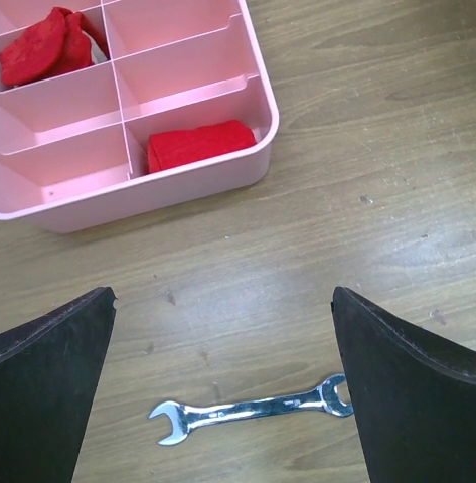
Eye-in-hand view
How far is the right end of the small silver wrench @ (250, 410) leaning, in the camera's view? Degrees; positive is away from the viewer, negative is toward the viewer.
-6
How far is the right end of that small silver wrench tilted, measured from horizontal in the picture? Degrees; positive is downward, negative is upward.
-9
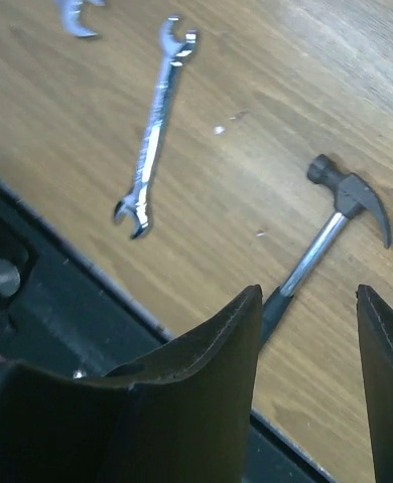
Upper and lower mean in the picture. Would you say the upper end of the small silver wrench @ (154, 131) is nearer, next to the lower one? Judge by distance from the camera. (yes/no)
Yes
